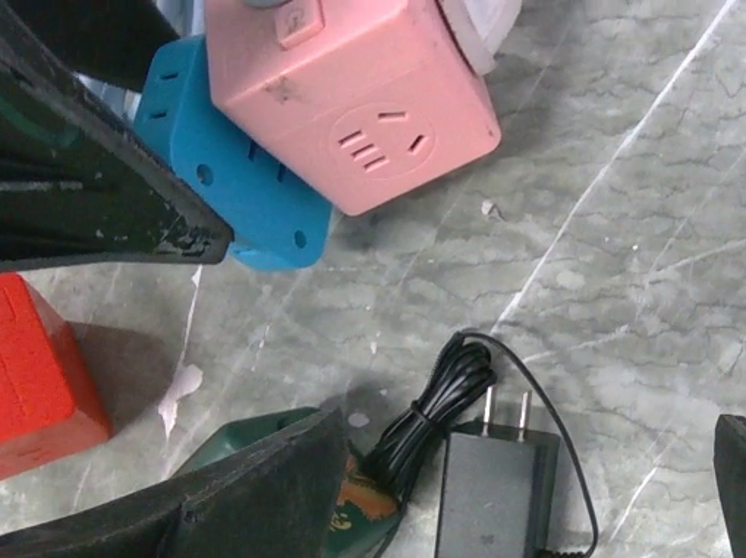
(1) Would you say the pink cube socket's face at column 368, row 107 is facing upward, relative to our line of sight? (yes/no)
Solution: no
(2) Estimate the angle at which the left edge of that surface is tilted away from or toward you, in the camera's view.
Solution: toward by 5 deg
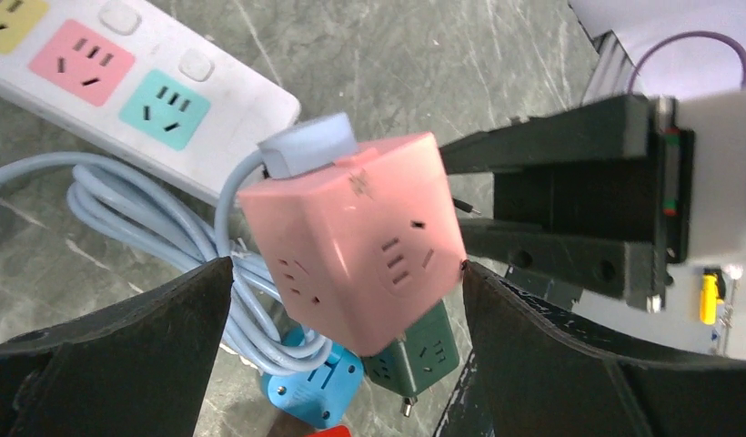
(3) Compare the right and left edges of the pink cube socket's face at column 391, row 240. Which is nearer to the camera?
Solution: left
